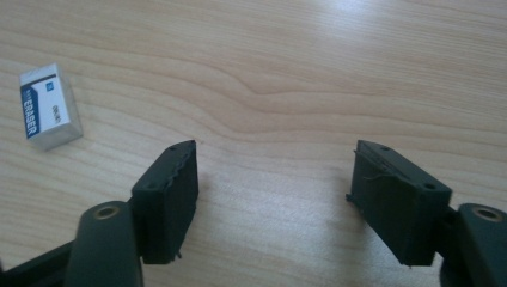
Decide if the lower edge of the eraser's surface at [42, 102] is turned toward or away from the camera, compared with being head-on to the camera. Toward the camera.
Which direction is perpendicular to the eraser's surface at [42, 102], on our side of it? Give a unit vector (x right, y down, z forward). x=0.00, y=-0.51, z=-0.86
